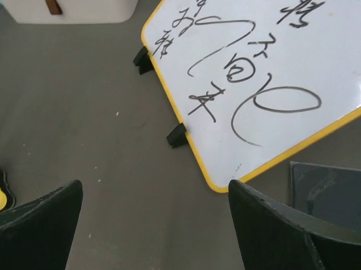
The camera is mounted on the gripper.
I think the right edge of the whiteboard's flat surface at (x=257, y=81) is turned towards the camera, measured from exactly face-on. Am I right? yes
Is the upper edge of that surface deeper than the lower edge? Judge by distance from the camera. yes
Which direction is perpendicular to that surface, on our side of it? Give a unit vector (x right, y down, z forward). x=-0.64, y=-0.16, z=-0.75
